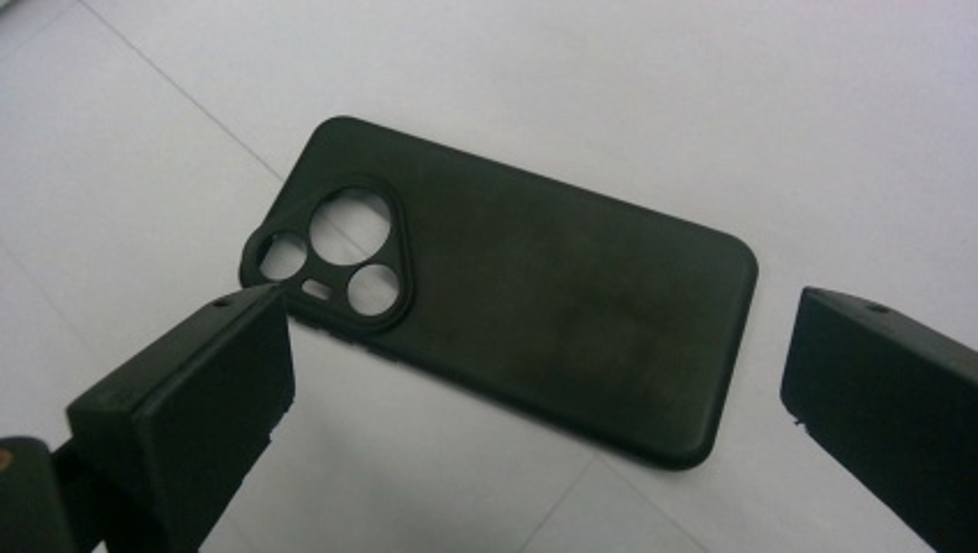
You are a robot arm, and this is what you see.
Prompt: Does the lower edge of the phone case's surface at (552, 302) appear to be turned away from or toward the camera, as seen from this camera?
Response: toward

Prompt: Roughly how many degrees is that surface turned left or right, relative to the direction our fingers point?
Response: 6° left

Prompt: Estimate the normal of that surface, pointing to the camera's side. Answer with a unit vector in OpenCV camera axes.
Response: x=-0.08, y=-0.29, z=-0.95

